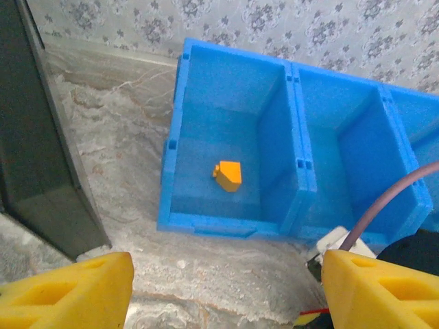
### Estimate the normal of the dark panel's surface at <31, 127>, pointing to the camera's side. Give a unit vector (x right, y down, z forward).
[0.23, -0.46, -0.85]

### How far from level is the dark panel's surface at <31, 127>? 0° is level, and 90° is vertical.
2°

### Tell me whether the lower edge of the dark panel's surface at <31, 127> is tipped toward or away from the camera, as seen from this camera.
toward

